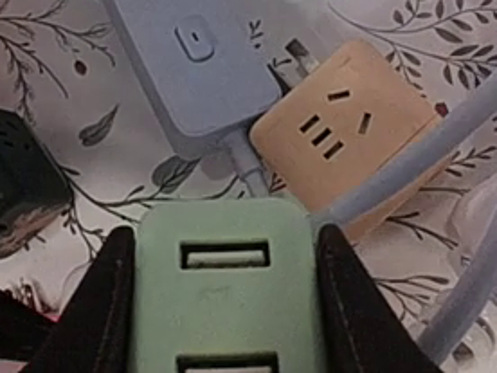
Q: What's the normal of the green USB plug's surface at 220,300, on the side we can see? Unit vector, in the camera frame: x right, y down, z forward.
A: (0.03, -0.49, -0.87)
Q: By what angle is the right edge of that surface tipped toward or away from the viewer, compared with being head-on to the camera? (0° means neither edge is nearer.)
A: 0 degrees
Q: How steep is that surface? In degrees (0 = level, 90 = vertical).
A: 33 degrees
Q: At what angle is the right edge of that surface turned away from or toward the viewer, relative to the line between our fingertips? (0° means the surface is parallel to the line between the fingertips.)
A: 1 degree away
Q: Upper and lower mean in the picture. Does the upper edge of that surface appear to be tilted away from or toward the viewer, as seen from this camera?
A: Away
